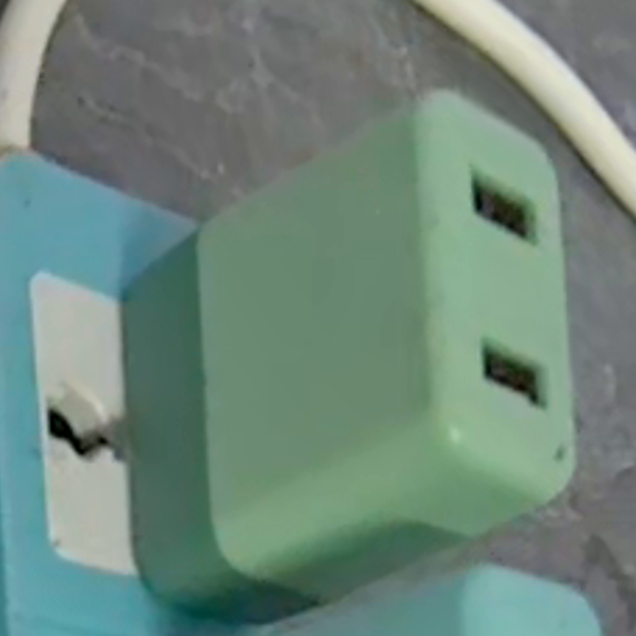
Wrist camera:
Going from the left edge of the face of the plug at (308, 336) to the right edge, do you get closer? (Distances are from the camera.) yes
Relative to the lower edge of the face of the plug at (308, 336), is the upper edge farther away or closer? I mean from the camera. farther away
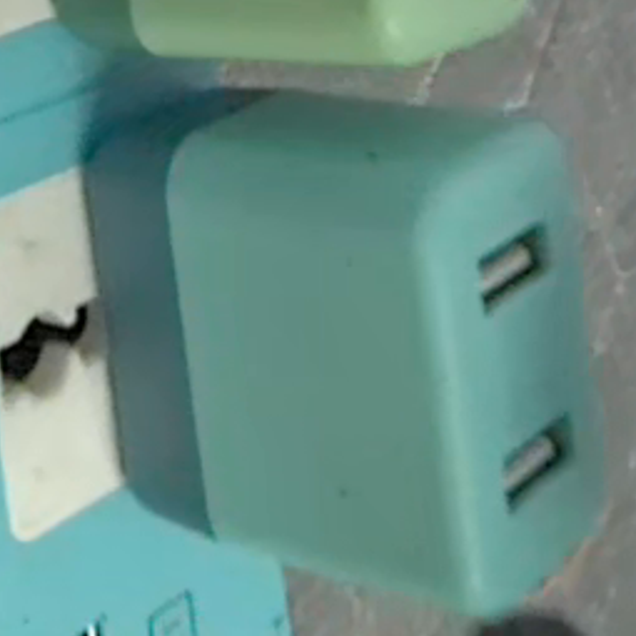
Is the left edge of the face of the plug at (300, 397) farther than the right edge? yes
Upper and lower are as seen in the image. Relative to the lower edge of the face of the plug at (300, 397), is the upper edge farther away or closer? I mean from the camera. closer
